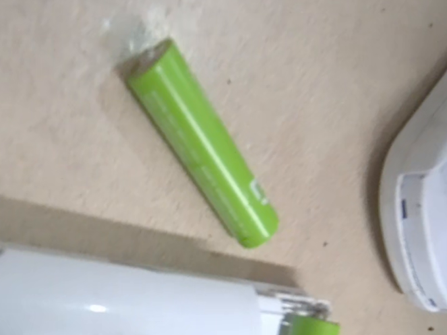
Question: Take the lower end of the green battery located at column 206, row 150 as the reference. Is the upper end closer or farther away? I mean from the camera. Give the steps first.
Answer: Ends: upper column 143, row 51; lower column 264, row 241
Axis, lower to upper (right, down, forward): [-0.52, -0.75, -0.41]
Result: closer

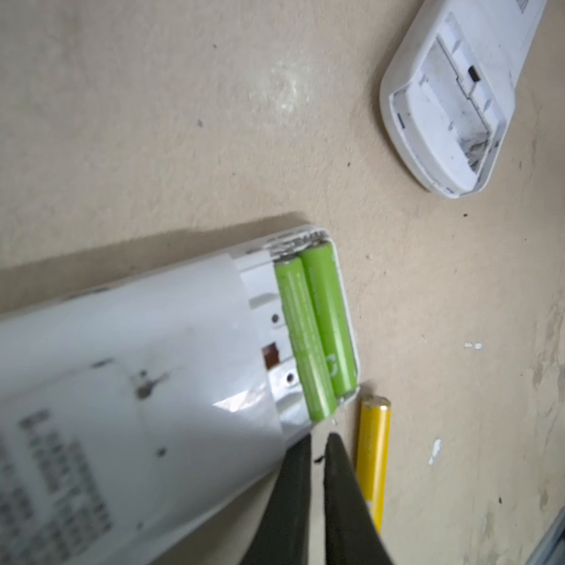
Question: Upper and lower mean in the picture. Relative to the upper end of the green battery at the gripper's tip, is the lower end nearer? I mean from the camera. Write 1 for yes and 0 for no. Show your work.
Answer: Ends: lower column 325, row 418; upper column 286, row 260
Axis, upper to lower (right, down, forward): [0.26, 0.96, 0.10]
Result: 0

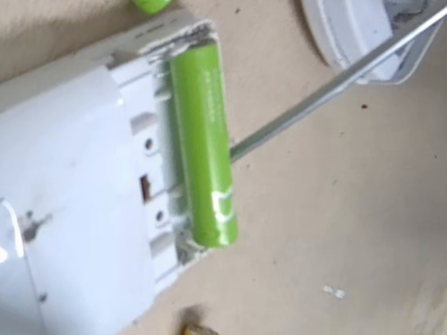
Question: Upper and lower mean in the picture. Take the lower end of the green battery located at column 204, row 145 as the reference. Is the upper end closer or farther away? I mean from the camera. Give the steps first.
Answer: Ends: upper column 191, row 43; lower column 217, row 248
Axis, lower to upper (right, down, forward): [-0.11, -0.93, -0.36]
Result: closer

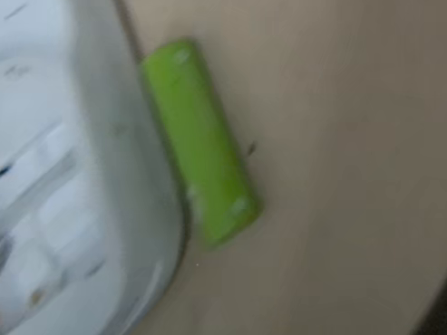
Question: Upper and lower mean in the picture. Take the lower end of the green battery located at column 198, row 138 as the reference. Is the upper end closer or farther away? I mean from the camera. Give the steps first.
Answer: Ends: upper column 165, row 44; lower column 233, row 236
Axis, lower to upper (right, down, forward): [-0.43, -0.89, 0.14]
Result: farther away

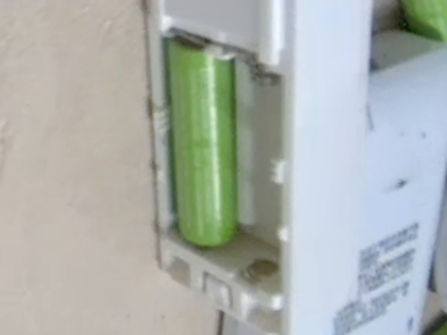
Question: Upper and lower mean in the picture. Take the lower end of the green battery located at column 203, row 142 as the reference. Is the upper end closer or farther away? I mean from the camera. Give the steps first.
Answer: Ends: upper column 199, row 38; lower column 207, row 248
Axis, lower to upper (right, down, forward): [0.00, -0.84, -0.55]
Result: closer

